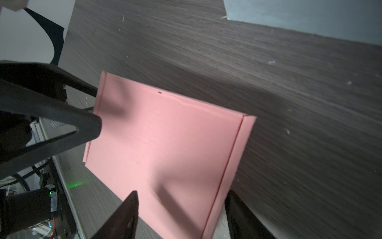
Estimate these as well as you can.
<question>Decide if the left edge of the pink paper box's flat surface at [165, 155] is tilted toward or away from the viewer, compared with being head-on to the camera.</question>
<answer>away from the viewer</answer>
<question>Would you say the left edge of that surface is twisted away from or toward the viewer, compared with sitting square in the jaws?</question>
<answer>away from the viewer</answer>
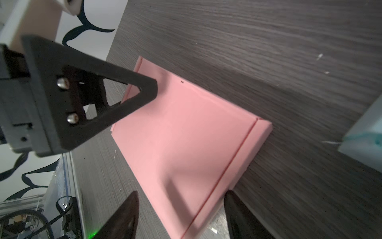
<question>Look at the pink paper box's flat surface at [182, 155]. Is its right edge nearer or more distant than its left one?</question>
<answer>nearer</answer>
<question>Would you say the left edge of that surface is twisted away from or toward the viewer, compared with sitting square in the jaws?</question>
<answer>away from the viewer</answer>
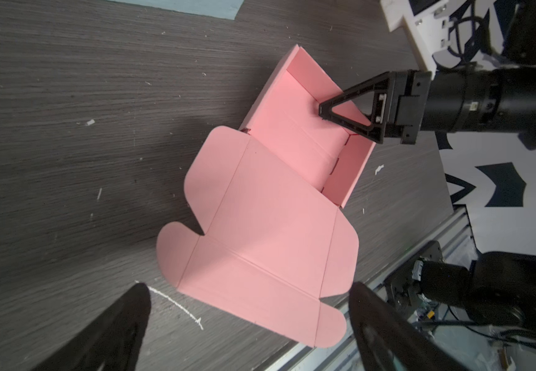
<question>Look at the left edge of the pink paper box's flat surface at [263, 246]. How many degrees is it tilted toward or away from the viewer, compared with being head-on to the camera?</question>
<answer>toward the viewer by 35 deg</answer>
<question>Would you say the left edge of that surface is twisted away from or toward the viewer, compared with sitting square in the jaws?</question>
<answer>toward the viewer</answer>
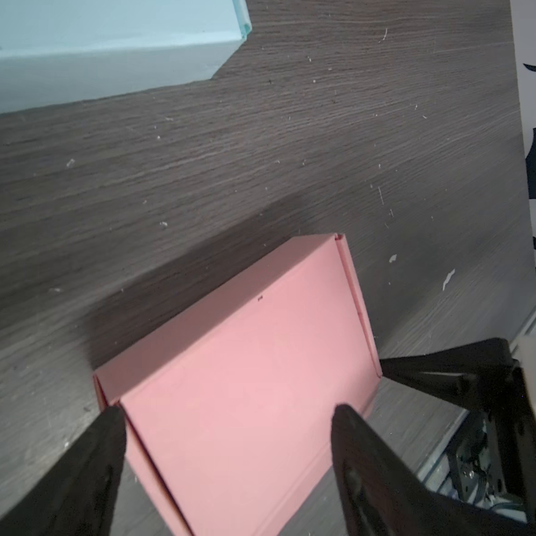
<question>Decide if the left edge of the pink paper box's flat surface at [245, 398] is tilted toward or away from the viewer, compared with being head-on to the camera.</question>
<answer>toward the viewer</answer>
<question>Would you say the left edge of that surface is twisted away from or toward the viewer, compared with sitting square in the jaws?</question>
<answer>toward the viewer</answer>
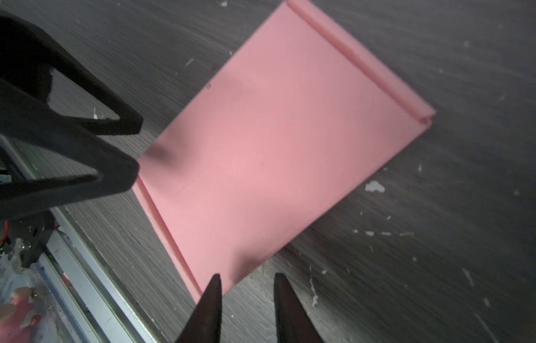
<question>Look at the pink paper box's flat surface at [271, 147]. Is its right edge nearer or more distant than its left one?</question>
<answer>nearer</answer>
